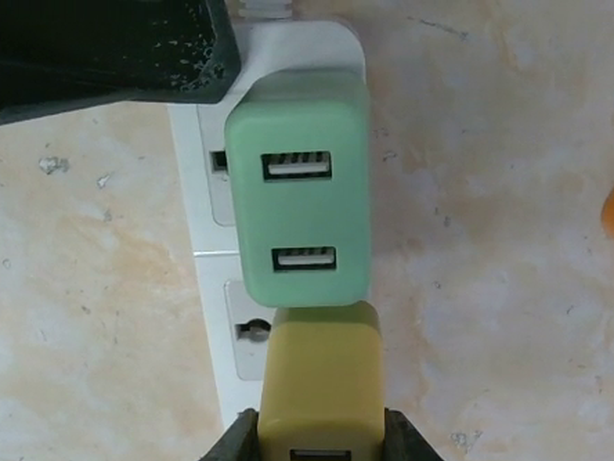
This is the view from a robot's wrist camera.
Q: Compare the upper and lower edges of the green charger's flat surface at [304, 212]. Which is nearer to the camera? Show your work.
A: Normal (right, down, forward): x=-0.06, y=0.37, z=-0.93
Result: the upper edge
